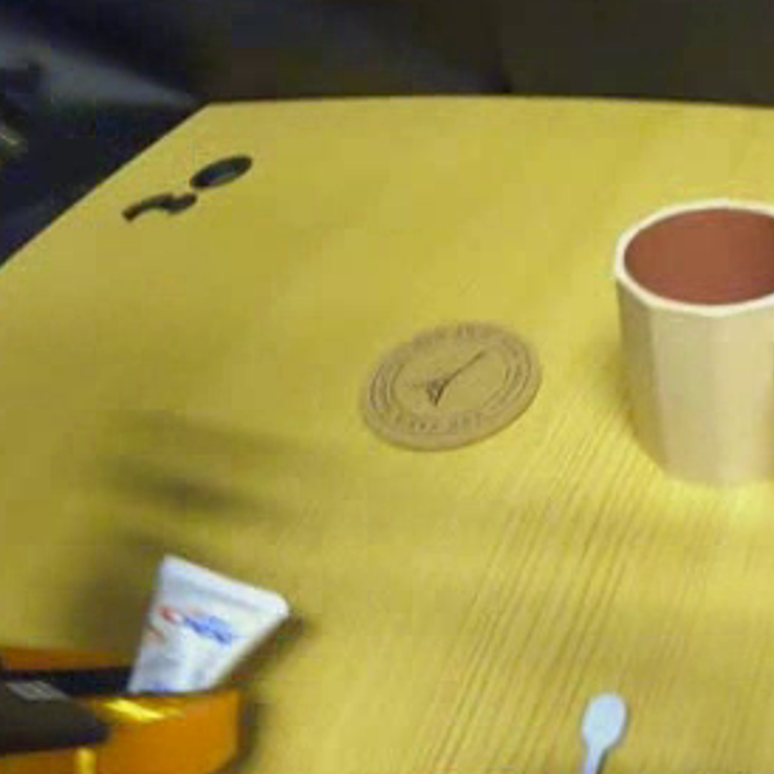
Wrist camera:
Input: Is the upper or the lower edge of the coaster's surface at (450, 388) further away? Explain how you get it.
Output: Normal (right, down, forward): (-0.30, -0.71, -0.64)
Result: Upper
